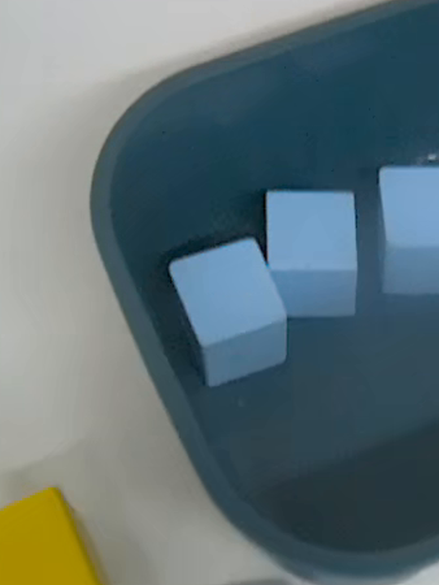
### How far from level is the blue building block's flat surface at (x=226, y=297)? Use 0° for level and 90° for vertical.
5 degrees.

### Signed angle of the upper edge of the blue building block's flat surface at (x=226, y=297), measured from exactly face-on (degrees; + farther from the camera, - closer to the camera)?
29

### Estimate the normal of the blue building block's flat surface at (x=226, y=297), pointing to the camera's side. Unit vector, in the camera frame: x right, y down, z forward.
(-0.03, -0.48, -0.87)

